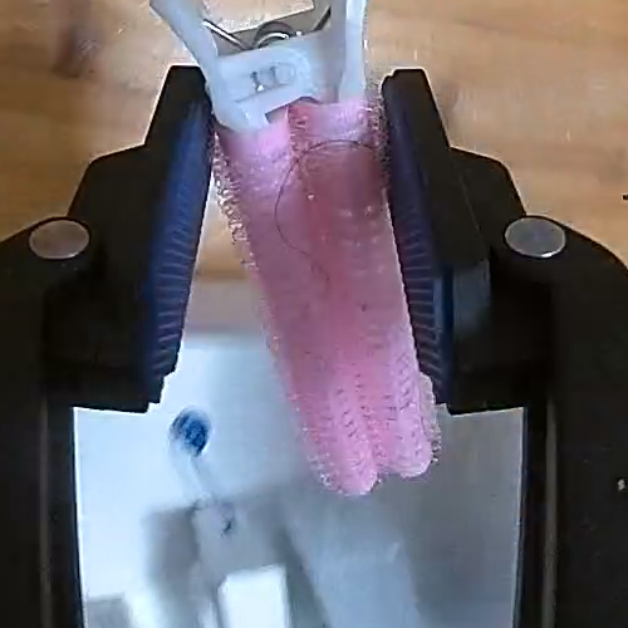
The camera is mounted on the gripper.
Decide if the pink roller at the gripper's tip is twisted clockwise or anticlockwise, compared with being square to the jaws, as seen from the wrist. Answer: anticlockwise
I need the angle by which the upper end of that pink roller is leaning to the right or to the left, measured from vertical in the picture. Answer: 14 degrees to the left
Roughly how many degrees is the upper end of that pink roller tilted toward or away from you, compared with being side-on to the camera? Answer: 37 degrees toward me
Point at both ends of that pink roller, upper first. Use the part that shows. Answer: column 288, row 102 and column 384, row 489
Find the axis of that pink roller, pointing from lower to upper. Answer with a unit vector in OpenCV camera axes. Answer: (-0.20, -0.80, -0.57)
